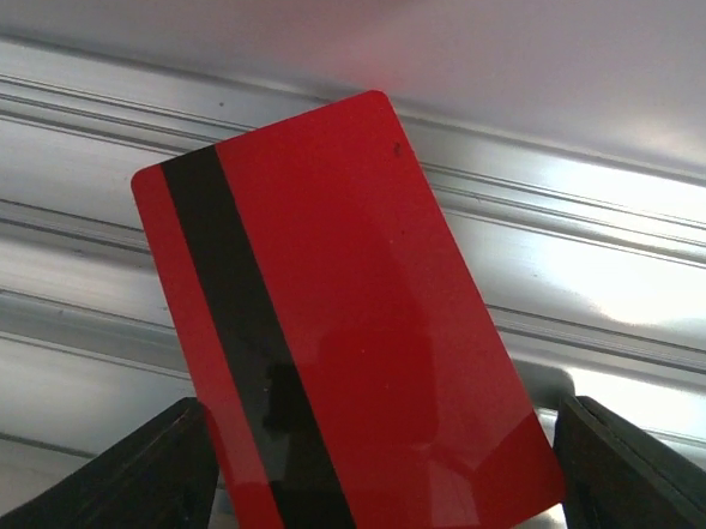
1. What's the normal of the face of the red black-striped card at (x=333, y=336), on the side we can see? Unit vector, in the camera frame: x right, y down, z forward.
(-0.04, -0.25, -0.97)
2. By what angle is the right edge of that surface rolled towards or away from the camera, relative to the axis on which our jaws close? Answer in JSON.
{"direction": "away", "degrees": 3}
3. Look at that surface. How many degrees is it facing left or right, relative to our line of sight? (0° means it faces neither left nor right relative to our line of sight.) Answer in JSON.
{"direction": "left", "degrees": 4}
